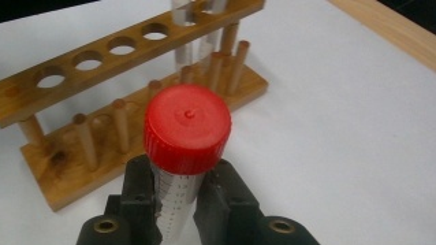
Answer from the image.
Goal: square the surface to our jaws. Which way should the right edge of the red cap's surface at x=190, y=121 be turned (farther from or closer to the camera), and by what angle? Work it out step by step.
Normal (right, down, forward): (0.24, -0.47, -0.85)
Line between the fingertips: (0.97, 0.02, 0.23)
Result: Turn it closer to the camera by 1°
